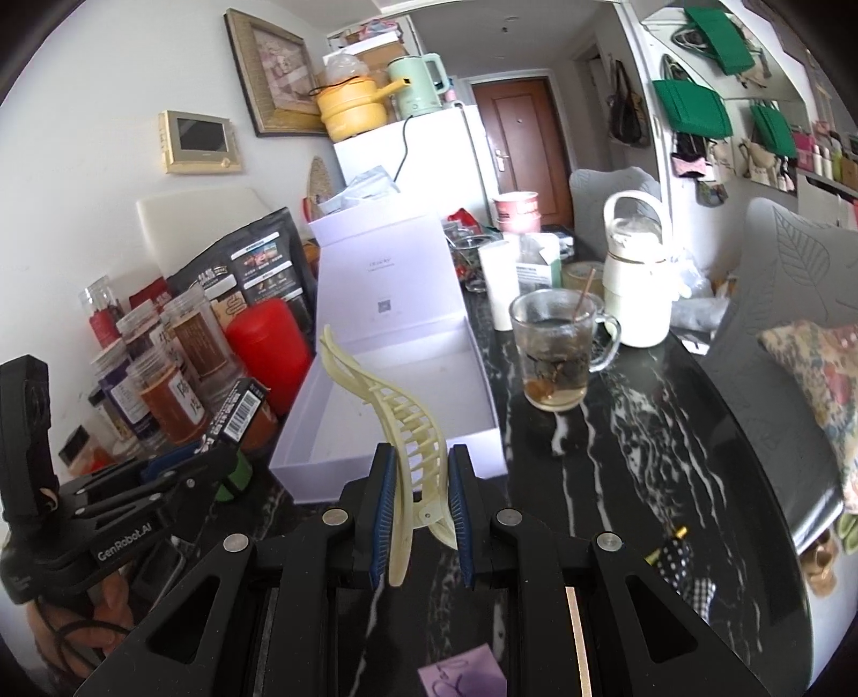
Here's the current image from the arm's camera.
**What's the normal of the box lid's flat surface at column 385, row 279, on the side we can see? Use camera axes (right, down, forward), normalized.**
x=-0.20, y=-0.44, z=-0.88

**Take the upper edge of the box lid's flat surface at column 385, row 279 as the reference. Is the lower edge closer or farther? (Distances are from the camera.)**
closer

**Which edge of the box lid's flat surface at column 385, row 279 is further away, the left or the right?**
the left edge

